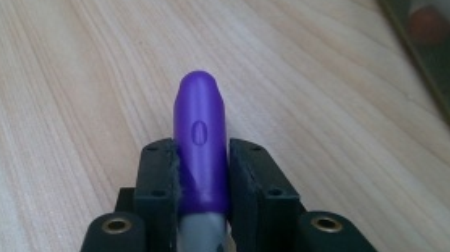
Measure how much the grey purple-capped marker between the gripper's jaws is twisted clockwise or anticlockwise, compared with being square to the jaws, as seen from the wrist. anticlockwise by 2 degrees
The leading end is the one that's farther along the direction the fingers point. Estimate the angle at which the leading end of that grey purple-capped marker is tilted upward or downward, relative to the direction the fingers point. up by 47 degrees
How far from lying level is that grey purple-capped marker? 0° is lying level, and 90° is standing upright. 3 degrees
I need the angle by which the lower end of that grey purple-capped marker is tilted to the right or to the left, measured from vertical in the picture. right by 3 degrees
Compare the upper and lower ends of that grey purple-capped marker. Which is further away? upper
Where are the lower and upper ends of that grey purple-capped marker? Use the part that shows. (206, 214) and (197, 71)
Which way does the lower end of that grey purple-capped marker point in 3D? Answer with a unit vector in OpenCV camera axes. x=0.08, y=0.88, z=-0.46
